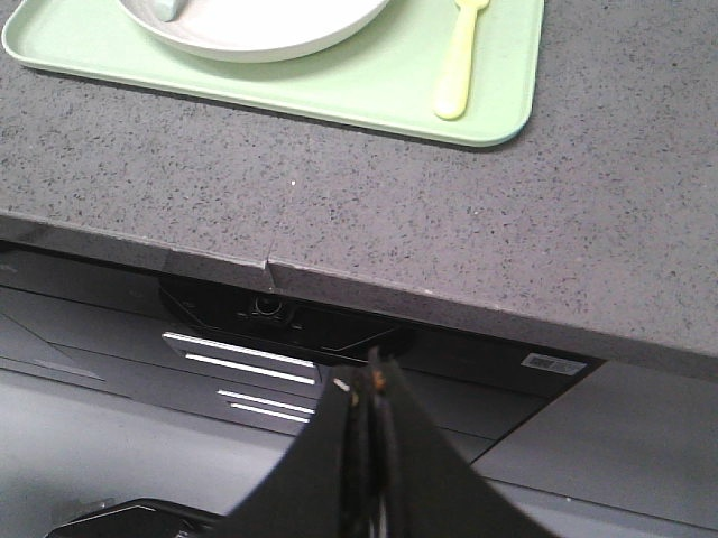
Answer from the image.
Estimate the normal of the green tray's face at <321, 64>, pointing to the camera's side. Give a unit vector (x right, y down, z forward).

x=0.00, y=-0.44, z=-0.90

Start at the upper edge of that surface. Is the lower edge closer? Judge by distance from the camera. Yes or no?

Yes

